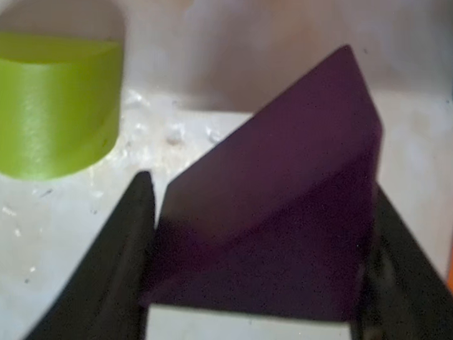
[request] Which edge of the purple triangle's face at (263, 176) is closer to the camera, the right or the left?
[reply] Right
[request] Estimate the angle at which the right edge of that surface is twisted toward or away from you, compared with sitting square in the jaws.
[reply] 37° toward
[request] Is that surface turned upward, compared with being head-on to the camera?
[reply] Yes
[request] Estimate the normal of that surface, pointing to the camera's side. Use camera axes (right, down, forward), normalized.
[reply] [-0.60, -0.56, -0.57]
